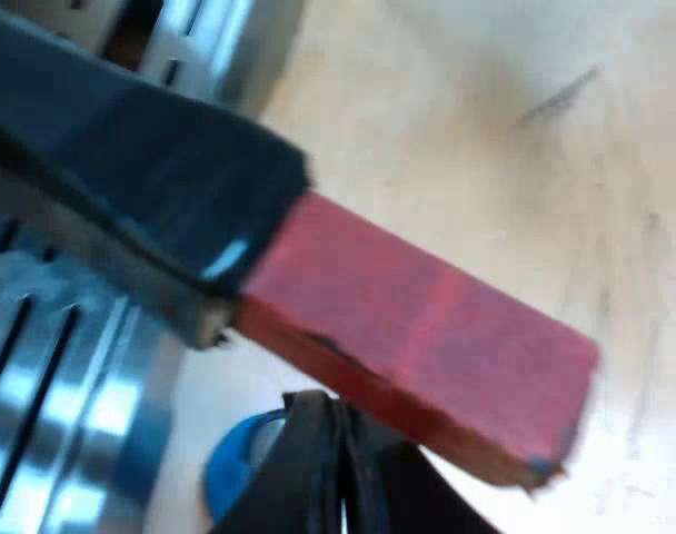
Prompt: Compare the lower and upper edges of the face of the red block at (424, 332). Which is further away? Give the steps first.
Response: Normal (right, down, forward): [0.10, -0.50, -0.86]
Result: the upper edge

